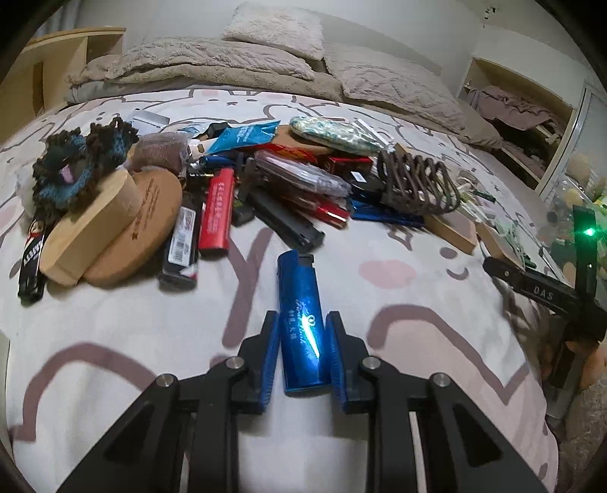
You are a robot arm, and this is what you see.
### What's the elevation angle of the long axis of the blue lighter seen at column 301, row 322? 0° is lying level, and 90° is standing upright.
3°

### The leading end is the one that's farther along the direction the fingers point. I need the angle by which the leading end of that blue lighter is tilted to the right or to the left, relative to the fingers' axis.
8° left

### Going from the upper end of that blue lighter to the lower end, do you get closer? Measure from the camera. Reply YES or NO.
YES

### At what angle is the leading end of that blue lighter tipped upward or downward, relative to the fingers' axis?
36° up

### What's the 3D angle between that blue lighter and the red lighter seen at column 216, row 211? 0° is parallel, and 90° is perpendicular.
9°

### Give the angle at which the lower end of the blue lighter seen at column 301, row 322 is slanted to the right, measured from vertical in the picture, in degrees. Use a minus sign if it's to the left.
7

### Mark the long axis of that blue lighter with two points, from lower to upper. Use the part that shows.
column 310, row 395 and column 292, row 249

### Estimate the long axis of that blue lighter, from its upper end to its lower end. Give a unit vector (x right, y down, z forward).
(0.12, 0.74, -0.66)

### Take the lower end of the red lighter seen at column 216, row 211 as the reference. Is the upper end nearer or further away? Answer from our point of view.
further away

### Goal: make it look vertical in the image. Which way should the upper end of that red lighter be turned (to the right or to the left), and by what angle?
turn it 8° left

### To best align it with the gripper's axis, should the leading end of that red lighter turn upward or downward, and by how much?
turn it 45° down

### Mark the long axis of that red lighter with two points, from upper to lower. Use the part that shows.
column 224, row 167 and column 211, row 255

